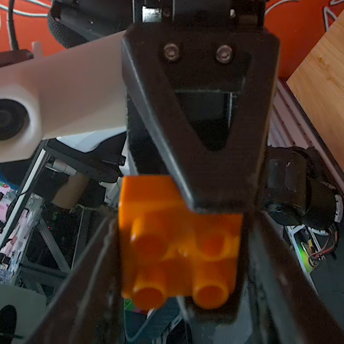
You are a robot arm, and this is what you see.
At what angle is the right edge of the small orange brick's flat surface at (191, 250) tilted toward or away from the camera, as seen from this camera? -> Away by 3 degrees.
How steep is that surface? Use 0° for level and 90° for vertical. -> 76 degrees.
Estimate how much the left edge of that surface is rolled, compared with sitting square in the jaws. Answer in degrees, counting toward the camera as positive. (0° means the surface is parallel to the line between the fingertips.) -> 2
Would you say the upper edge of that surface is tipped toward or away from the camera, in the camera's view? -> Toward.
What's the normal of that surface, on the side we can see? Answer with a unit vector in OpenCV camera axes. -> (-0.01, 0.38, -0.93)
